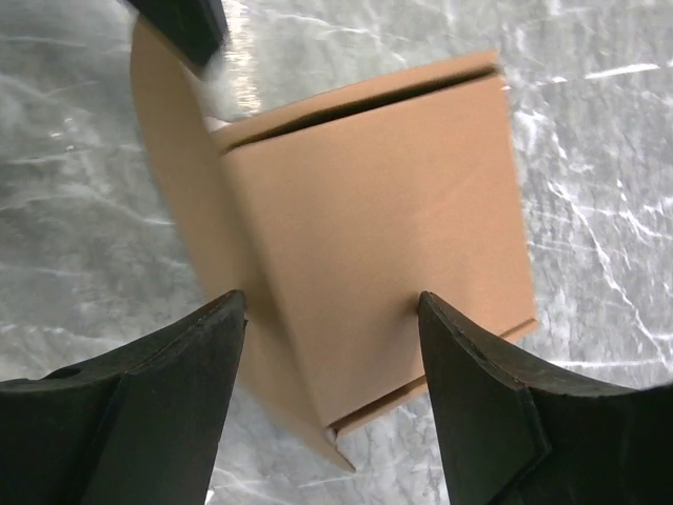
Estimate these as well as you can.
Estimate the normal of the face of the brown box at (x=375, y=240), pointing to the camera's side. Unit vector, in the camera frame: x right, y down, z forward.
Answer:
[0.41, 0.20, -0.89]
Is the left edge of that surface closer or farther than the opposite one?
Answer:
Closer
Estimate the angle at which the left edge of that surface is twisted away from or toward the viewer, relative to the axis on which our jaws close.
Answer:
26° toward the viewer
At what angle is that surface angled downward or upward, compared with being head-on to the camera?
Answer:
11° downward
